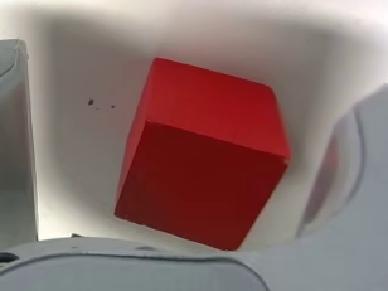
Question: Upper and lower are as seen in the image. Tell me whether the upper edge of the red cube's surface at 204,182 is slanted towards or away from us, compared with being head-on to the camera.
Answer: Towards us

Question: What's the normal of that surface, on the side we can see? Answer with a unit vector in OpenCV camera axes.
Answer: [0.01, 0.56, -0.83]

